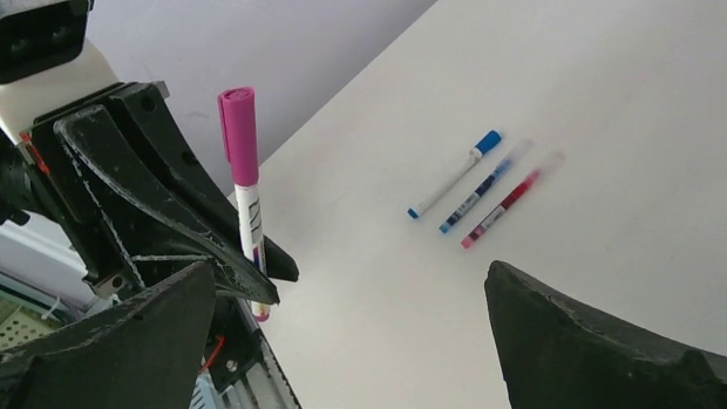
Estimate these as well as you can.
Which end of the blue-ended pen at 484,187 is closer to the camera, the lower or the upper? the lower end
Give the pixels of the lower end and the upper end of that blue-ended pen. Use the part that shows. 441,231 and 529,139
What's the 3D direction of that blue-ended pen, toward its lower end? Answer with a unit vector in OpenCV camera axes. (-0.70, 0.70, -0.17)
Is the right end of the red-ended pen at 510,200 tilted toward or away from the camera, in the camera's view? away from the camera
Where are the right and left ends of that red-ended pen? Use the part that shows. 560,152 and 463,246
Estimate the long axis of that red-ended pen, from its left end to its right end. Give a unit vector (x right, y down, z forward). (0.73, -0.67, 0.13)
